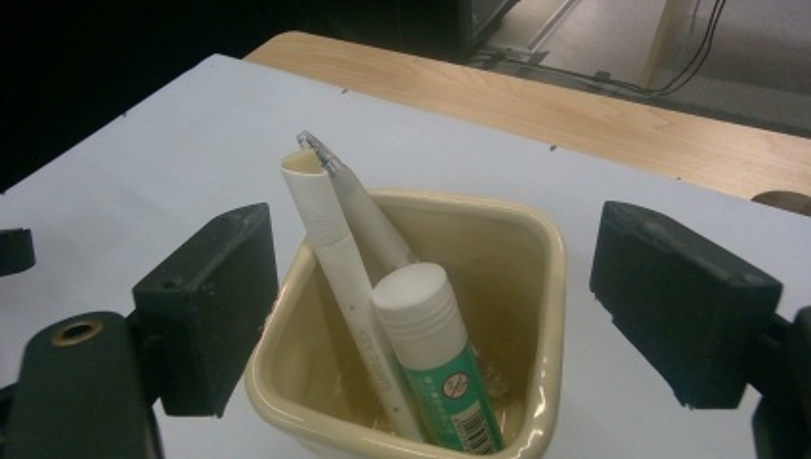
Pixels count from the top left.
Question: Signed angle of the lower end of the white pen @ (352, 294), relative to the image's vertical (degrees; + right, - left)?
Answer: 21

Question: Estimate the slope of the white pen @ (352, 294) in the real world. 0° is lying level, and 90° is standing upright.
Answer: 60 deg

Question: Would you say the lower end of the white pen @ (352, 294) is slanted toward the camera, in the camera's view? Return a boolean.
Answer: false

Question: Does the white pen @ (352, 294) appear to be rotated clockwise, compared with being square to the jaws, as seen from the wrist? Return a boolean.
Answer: false

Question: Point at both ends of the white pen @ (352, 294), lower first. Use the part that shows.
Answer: (412, 446) and (297, 152)

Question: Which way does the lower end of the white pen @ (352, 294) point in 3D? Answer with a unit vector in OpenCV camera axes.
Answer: (0.28, 0.89, 0.35)

